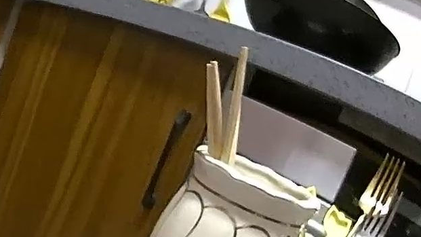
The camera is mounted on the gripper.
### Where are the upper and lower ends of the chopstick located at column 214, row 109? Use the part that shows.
column 211, row 61 and column 215, row 157

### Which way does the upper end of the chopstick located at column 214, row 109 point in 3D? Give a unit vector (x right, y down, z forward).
[-0.02, -0.97, -0.24]

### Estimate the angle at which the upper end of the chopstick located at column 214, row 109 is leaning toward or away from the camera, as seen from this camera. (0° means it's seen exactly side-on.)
13° toward

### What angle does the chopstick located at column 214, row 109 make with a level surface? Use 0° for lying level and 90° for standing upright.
61°

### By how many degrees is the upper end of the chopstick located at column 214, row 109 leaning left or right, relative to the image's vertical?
2° left

